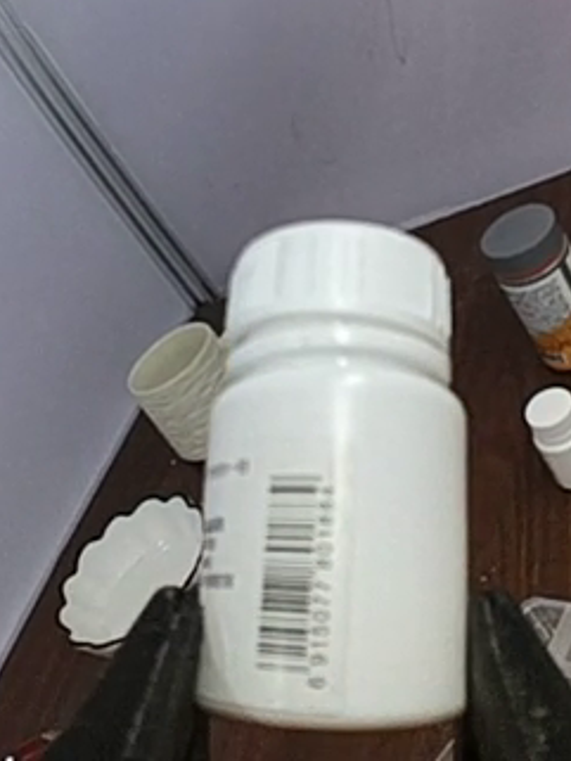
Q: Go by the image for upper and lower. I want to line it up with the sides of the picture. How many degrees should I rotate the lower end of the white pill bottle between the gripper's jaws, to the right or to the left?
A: turn it right by 2 degrees
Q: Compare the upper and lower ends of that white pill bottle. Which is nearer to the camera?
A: lower
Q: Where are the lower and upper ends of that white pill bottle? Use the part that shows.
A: <325, 729> and <345, 221>
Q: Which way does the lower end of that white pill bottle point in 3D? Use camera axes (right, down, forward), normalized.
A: x=-0.06, y=0.94, z=-0.34
